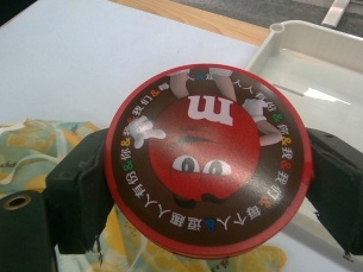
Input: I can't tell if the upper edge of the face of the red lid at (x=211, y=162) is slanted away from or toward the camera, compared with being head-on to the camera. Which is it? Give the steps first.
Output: Normal (right, down, forward): x=-0.04, y=-0.41, z=-0.91
Result: away from the camera
